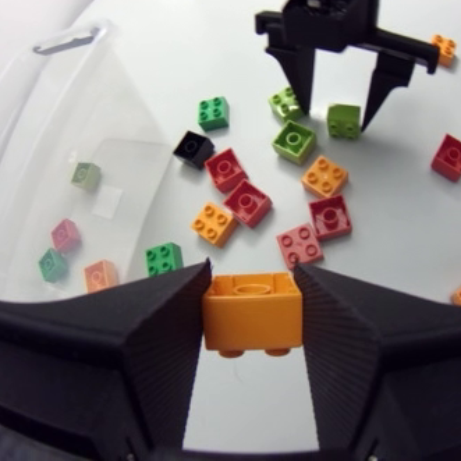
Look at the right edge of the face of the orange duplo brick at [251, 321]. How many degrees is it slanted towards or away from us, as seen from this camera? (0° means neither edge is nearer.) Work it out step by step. Normal (right, down, forward): (-0.07, 0.09, -0.99)
Result: 0 deg
